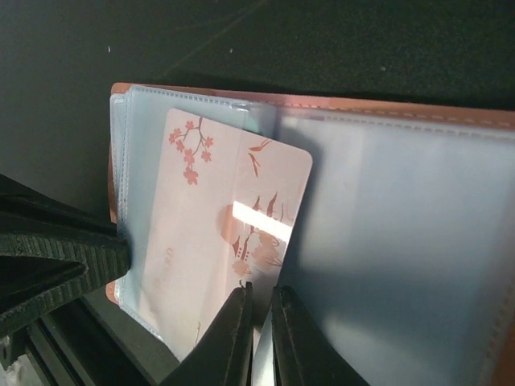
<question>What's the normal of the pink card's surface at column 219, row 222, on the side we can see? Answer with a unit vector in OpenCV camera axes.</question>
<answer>x=-0.55, y=0.11, z=-0.83</answer>
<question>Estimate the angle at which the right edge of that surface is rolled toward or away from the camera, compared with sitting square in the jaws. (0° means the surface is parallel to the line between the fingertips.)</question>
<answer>toward by 32 deg</answer>
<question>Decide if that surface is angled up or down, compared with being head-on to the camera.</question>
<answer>down</answer>
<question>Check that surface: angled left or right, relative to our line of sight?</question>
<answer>left</answer>
